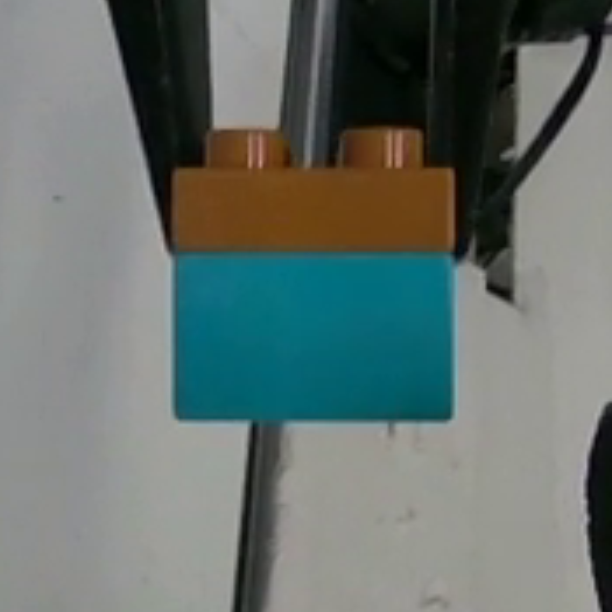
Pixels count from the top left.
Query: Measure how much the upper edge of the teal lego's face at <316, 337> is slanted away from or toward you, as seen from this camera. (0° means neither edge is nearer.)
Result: toward by 7°
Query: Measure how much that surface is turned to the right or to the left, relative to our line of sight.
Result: left by 1°
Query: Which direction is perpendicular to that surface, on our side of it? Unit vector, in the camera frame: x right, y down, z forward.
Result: x=-0.02, y=0.09, z=-1.00
